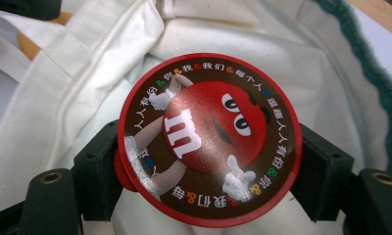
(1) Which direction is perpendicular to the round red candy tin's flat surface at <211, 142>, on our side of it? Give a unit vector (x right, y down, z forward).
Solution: [0.09, -0.35, -0.93]
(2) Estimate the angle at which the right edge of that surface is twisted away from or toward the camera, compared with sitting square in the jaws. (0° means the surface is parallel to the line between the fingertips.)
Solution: 2 deg away from the camera
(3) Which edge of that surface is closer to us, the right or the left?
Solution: The left edge
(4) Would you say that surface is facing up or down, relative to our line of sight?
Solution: Up
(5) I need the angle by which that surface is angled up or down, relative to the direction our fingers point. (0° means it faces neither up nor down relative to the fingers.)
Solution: 38 deg up
